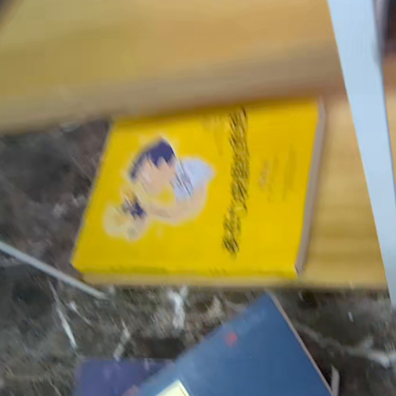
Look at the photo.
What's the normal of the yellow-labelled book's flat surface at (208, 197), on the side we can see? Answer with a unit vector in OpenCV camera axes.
(-0.52, -0.48, -0.71)
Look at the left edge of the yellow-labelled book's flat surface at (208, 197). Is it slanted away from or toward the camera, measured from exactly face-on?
Away.
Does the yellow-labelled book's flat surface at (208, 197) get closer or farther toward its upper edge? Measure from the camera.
Farther.
